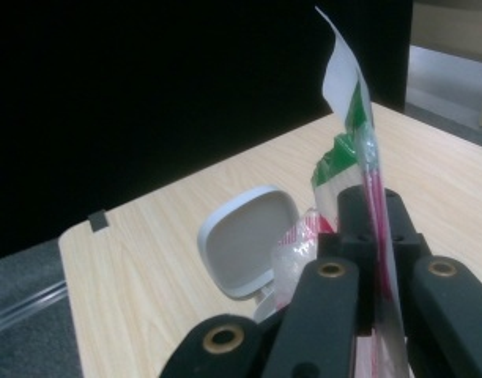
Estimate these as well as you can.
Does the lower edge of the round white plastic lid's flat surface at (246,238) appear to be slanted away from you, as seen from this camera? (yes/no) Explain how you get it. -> Normal (right, down, forward): x=0.54, y=0.43, z=-0.72
Result: Yes
